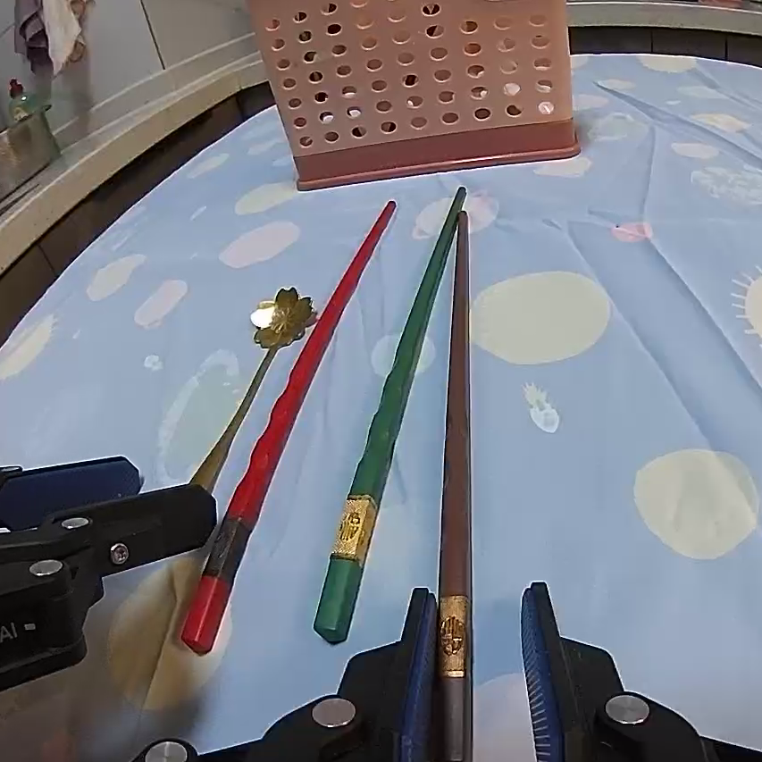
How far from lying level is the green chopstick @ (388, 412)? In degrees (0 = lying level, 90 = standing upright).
1°.
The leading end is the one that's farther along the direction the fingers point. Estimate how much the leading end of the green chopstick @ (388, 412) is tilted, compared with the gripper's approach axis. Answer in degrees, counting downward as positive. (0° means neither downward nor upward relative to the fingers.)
-37
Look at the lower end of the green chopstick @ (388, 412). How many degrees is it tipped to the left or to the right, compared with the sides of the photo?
To the left by 17°.
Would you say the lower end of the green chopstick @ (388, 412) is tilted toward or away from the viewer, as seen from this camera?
Toward the viewer.
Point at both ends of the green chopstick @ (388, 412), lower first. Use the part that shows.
(326, 641) and (463, 187)
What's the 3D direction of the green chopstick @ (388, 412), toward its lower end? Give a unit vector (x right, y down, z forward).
x=-0.23, y=0.68, z=-0.70
